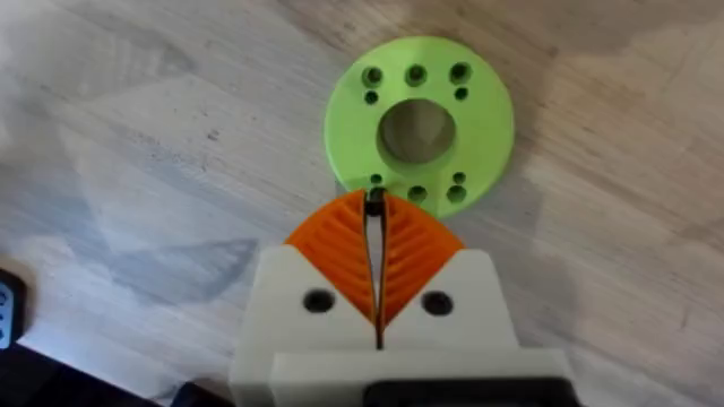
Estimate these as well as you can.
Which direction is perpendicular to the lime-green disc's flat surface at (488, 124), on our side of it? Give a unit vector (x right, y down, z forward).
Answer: (-0.13, 0.43, -0.89)
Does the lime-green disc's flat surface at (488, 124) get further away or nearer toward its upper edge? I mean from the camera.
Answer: Nearer
